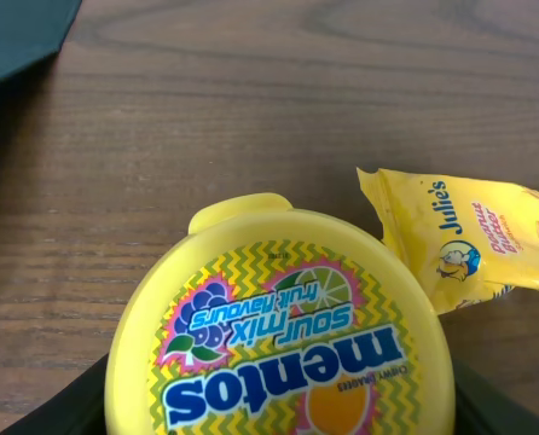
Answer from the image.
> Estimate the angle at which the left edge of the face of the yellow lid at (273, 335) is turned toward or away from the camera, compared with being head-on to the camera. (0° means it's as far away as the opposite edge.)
1 degree away from the camera
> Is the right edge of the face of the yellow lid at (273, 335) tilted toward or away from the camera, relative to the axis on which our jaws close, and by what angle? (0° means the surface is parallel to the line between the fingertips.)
1 degree toward the camera
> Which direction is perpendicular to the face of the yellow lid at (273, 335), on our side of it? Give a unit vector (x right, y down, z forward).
x=-0.02, y=-0.38, z=-0.93
